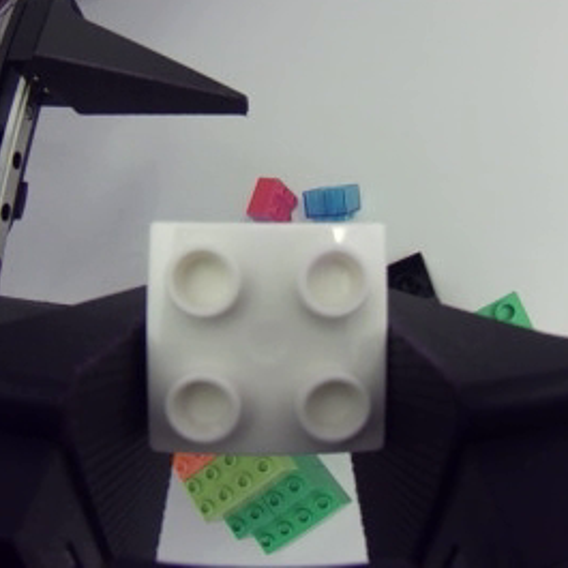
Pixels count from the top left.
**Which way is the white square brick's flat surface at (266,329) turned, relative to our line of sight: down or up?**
Down.

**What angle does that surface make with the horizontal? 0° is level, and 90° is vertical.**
39°.

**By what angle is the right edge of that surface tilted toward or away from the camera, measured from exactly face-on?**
Away by 2°.

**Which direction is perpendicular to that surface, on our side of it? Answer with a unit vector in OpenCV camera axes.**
x=0.08, y=0.07, z=-0.99

